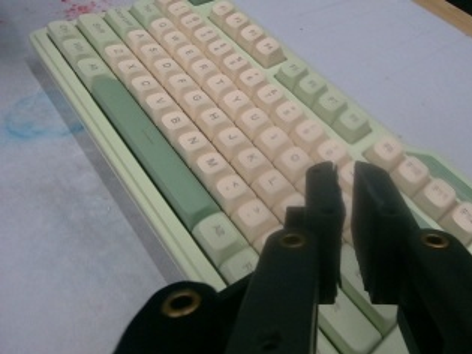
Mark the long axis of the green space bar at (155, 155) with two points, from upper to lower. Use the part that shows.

(98, 79) and (205, 221)

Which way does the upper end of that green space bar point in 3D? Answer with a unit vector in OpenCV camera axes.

[-0.56, -0.66, 0.51]

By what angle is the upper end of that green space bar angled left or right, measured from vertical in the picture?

left by 37°

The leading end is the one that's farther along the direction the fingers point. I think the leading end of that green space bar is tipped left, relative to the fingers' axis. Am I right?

yes

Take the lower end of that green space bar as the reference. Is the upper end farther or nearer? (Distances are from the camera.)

farther

